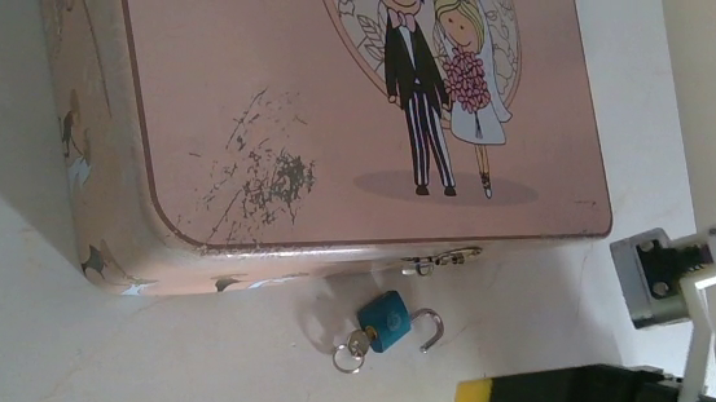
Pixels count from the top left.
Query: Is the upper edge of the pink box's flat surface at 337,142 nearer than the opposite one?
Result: Nope
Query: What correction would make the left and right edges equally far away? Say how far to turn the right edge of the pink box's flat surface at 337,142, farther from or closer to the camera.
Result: Turn it closer to the camera by 38°
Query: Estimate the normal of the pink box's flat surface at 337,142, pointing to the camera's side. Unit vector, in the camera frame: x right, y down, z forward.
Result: (0.61, -0.25, -0.75)
